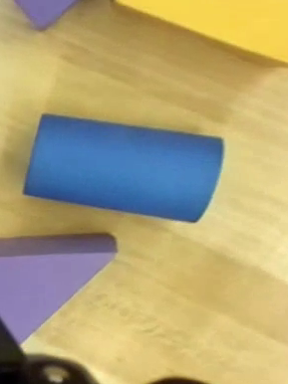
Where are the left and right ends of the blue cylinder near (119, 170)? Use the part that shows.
(30, 156) and (216, 185)
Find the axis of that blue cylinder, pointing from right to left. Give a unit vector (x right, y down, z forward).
x=-0.97, y=-0.20, z=-0.13
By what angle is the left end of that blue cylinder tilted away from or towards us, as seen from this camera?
6 deg towards
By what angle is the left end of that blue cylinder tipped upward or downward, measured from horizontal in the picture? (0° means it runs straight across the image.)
9 deg up
